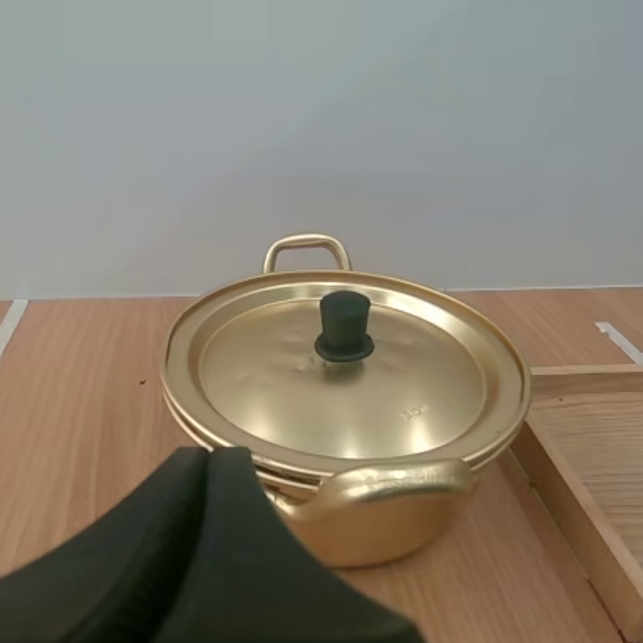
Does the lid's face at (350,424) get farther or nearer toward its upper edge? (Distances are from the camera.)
Farther
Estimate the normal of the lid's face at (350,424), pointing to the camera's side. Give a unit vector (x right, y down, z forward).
(0.04, -0.88, -0.48)
